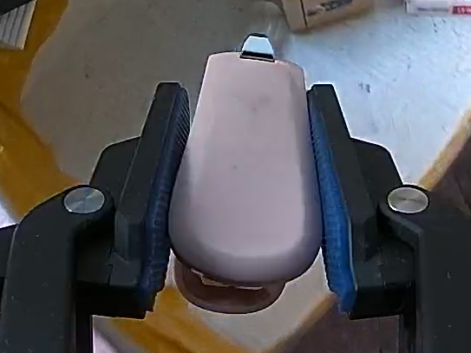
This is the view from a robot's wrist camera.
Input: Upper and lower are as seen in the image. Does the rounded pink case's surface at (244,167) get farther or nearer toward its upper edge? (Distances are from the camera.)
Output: farther
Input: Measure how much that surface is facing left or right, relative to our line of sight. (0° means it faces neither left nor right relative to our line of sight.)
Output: right by 4°
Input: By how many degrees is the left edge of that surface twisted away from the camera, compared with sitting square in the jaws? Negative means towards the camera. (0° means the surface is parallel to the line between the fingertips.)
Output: -3
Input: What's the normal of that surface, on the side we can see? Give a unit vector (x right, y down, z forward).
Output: [0.05, -0.64, -0.77]
